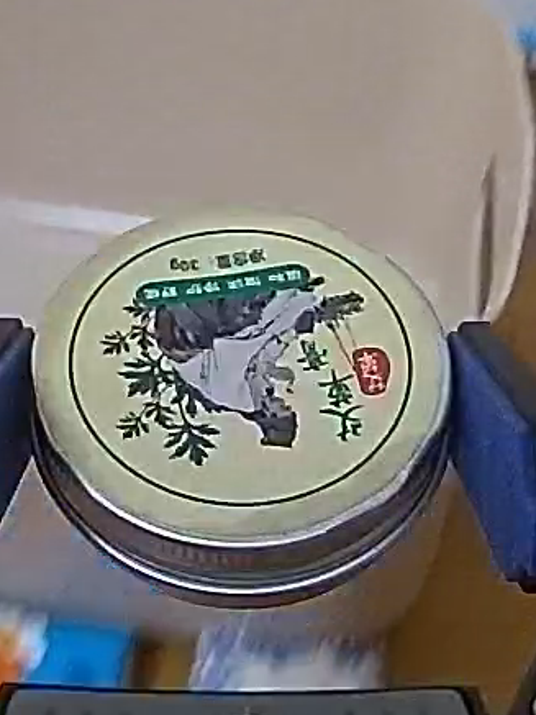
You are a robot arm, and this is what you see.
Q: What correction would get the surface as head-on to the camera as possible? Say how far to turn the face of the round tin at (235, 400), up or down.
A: turn it 31° down
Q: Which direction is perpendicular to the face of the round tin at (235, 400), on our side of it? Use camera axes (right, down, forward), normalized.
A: x=0.01, y=-0.55, z=-0.84
